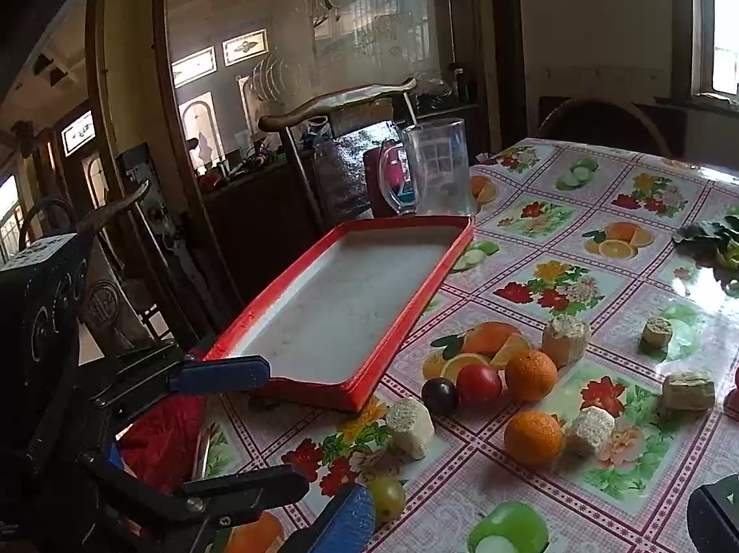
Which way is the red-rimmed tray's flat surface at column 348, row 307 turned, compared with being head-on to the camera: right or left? Left.
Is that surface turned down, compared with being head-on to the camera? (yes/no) No.
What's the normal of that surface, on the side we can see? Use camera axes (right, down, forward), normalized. [-0.29, -0.85, -0.44]
